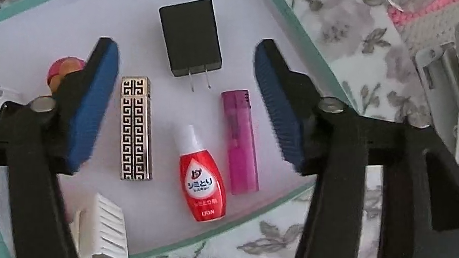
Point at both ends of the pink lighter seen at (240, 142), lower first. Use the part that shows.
(245, 193) and (235, 89)
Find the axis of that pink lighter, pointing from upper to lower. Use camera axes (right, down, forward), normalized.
x=0.10, y=0.99, z=-0.08
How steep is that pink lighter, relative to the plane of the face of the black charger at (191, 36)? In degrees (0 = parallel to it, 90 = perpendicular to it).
6 degrees.
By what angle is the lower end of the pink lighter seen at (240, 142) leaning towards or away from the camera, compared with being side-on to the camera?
Towards the camera by 2 degrees.
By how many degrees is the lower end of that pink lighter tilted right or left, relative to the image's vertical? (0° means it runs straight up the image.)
Right by 6 degrees.
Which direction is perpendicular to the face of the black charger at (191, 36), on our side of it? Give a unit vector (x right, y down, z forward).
x=0.09, y=0.02, z=-1.00
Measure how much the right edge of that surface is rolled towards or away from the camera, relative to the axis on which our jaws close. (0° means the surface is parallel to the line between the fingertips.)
Towards the camera by 3 degrees.
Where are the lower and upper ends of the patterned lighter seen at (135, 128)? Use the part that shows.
(137, 180) and (134, 76)
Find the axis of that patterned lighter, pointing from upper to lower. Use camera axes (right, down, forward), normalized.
x=0.11, y=0.99, z=-0.07
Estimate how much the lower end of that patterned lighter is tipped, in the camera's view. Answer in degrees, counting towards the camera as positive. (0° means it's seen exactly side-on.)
5
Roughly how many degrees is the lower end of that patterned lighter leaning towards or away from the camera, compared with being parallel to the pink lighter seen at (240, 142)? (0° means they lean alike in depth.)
0 degrees.
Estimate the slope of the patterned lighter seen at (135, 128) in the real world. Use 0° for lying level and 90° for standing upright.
0 degrees.
